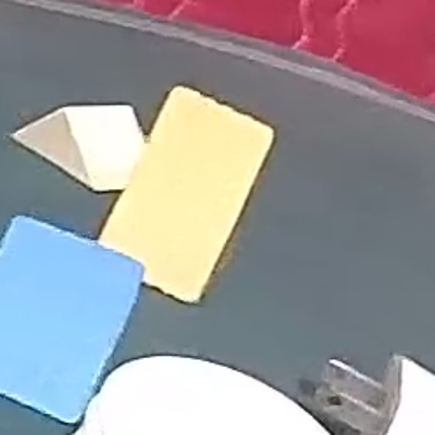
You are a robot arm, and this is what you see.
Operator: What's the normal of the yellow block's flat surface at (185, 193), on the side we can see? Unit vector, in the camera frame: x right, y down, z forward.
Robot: x=0.08, y=-0.39, z=-0.92
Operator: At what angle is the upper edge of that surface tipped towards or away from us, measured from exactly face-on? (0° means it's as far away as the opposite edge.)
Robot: away by 24°
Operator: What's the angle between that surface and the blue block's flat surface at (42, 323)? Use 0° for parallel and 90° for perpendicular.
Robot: 2°
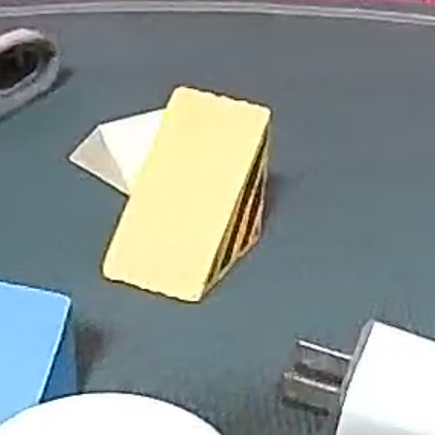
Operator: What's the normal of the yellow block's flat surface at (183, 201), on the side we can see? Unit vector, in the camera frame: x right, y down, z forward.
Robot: x=-0.24, y=-0.32, z=-0.92
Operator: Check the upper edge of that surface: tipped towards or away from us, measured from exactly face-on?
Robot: away
